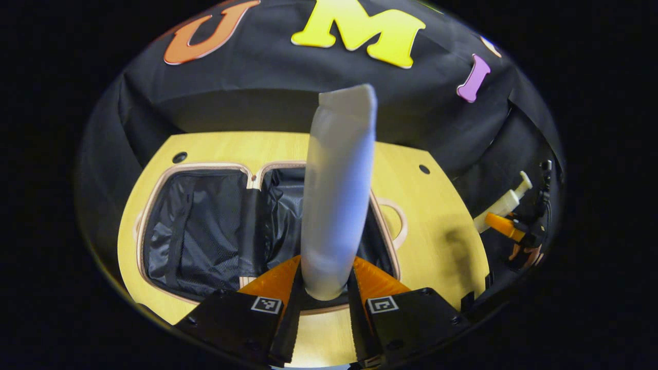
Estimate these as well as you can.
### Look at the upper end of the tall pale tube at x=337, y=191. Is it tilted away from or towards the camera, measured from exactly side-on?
towards

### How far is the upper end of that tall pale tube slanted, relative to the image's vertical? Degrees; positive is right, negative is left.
7

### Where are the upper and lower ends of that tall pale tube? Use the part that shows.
x=348, y=81 and x=321, y=300

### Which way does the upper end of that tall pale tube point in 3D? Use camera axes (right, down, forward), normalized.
x=0.09, y=-0.96, z=-0.25

